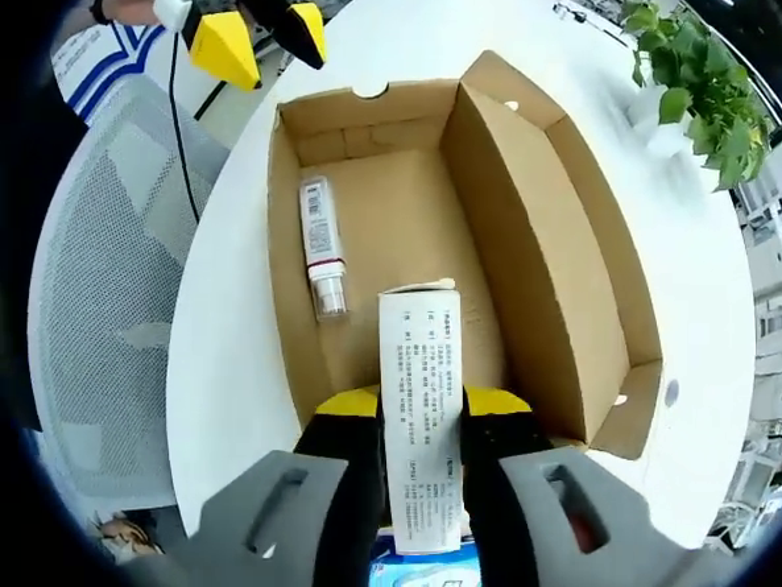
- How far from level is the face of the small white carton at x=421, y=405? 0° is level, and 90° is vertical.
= 4°
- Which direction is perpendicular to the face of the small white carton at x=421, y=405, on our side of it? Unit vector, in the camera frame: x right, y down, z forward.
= x=-0.04, y=-0.15, z=-0.99
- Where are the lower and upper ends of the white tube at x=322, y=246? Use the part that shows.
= x=333, y=315 and x=315, y=176
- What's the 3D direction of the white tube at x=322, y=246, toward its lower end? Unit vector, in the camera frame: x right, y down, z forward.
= x=0.21, y=0.97, z=-0.13
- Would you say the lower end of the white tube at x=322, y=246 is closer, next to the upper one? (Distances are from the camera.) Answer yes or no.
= yes
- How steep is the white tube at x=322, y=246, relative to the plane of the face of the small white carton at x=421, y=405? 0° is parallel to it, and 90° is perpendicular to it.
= 1°
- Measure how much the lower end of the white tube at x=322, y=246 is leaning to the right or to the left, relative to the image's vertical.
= 8° to the right
